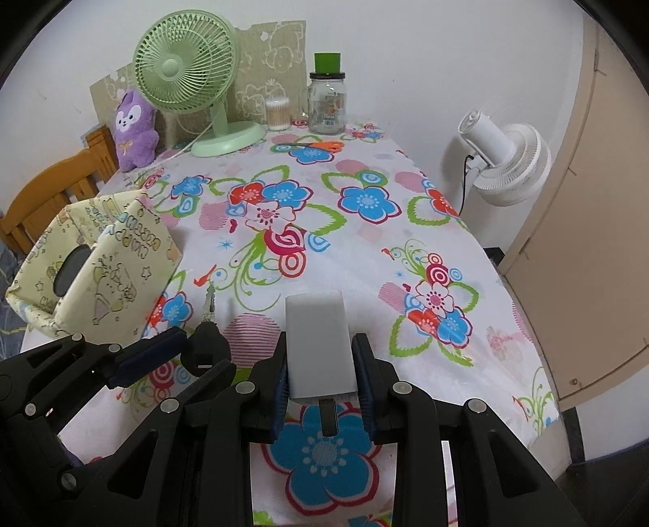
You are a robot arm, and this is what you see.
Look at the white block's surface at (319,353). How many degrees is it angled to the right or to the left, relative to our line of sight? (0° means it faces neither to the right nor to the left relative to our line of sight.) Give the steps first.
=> Normal (right, down, forward): x=-0.07, y=-0.60, z=-0.80
Result: To the left by 5 degrees
